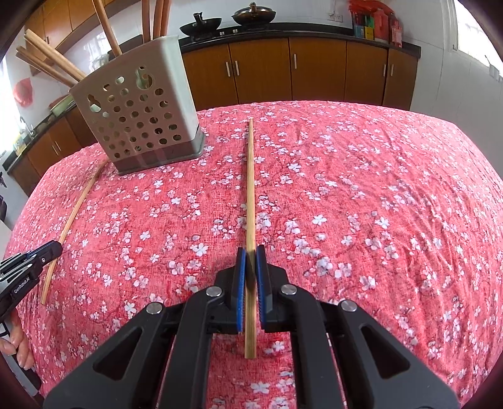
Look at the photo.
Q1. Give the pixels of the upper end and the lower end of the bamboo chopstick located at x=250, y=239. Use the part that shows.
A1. x=250, y=118 and x=251, y=358

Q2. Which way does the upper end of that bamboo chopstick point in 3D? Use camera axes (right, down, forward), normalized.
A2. (0.00, -0.77, 0.64)

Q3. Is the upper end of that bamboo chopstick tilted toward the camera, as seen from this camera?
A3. No

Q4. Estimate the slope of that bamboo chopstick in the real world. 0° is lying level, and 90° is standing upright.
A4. 0°

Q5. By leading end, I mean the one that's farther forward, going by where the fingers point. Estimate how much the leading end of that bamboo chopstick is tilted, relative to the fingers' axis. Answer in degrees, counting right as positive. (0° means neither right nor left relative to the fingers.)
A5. 0

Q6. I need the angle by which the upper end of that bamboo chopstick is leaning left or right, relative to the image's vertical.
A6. 0°

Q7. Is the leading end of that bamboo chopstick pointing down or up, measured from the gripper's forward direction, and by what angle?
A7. 35° up

